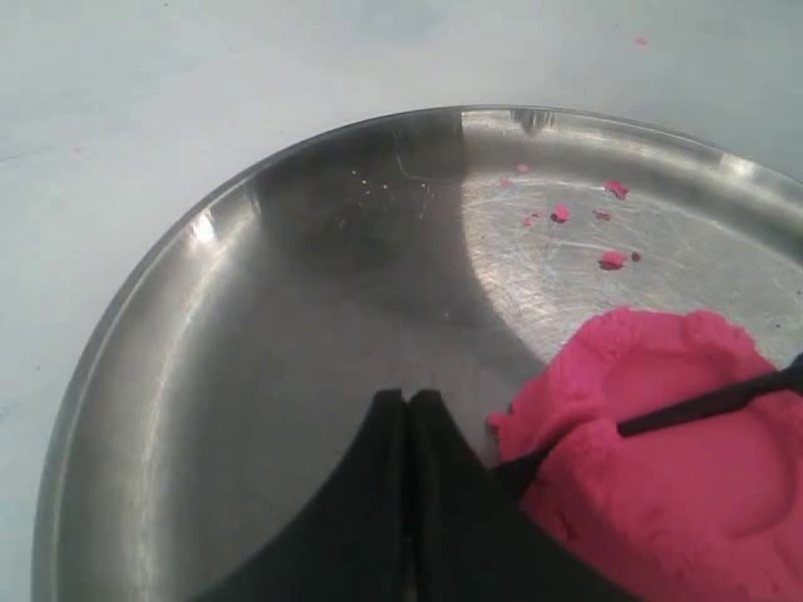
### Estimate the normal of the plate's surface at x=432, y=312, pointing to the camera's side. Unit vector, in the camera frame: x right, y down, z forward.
(0.14, -0.61, -0.78)

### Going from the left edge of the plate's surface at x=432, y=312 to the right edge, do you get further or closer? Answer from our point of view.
further

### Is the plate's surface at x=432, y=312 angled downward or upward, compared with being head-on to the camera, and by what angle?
upward by 38 degrees

